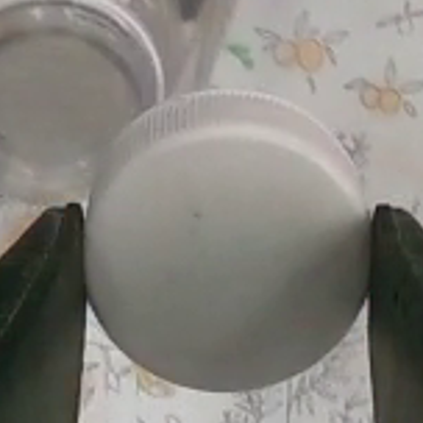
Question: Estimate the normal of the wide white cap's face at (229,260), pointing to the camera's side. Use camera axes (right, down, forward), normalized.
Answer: [0.00, 0.42, -0.91]

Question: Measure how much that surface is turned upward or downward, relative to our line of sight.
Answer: 27 degrees down

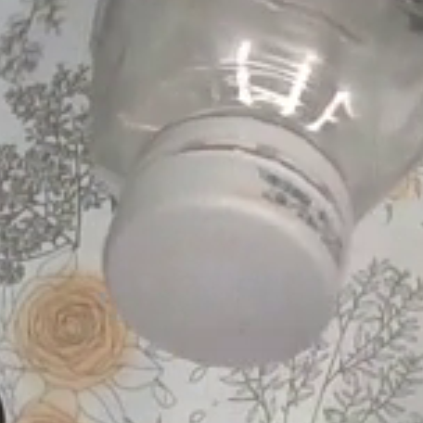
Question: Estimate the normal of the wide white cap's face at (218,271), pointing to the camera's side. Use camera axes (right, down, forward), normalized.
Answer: [-0.20, 0.59, -0.79]

